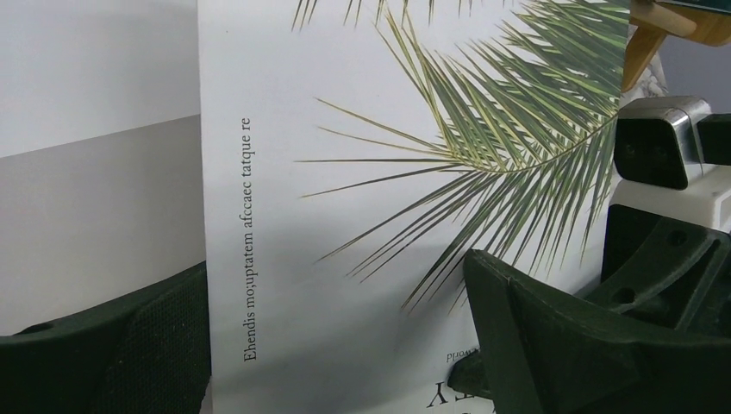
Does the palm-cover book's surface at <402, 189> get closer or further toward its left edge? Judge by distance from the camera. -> Closer
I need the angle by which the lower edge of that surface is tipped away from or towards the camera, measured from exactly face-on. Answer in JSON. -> {"direction": "away", "degrees": 4}
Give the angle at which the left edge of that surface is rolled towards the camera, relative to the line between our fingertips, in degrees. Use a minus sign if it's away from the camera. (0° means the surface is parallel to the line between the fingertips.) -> 22
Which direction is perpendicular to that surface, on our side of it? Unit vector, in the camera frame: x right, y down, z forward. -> x=0.37, y=0.10, z=-0.92
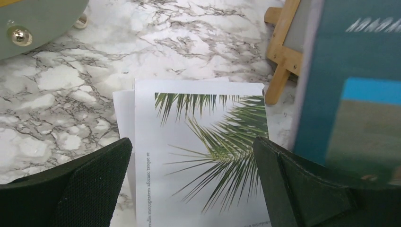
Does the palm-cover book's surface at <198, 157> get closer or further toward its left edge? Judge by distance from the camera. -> Closer
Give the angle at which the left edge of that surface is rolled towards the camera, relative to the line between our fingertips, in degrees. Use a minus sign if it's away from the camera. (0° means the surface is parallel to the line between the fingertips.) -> 17
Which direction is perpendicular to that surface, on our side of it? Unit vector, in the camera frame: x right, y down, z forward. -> x=0.30, y=-0.24, z=-0.92
